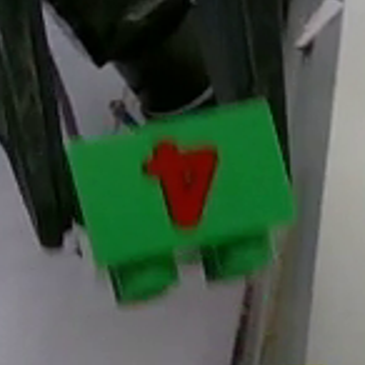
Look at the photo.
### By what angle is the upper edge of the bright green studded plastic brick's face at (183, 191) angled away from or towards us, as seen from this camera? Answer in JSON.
{"direction": "away", "degrees": 19}

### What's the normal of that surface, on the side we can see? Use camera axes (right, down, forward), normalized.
(0.05, -0.34, -0.94)

